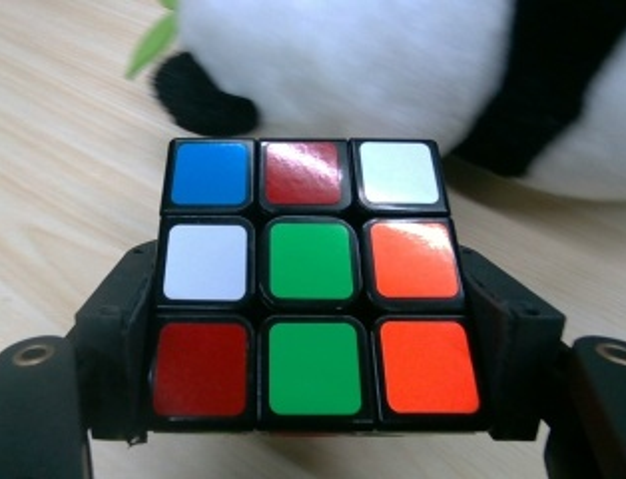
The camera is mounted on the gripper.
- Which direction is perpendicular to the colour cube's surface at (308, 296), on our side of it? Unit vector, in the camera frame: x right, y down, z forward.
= x=0.12, y=-0.41, z=-0.90
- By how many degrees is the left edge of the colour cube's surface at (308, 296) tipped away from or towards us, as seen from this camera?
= 7 deg towards us
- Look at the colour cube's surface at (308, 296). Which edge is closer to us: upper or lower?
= the lower edge
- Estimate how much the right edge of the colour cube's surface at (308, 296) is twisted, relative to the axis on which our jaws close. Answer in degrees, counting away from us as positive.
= 0
